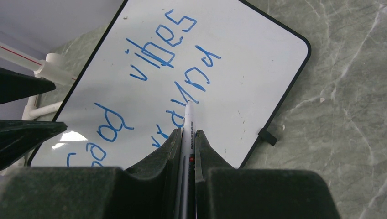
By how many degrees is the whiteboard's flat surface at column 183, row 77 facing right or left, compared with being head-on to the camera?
Left by 4 degrees
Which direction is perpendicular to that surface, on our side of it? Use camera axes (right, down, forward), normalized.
(-0.01, 0.02, -1.00)
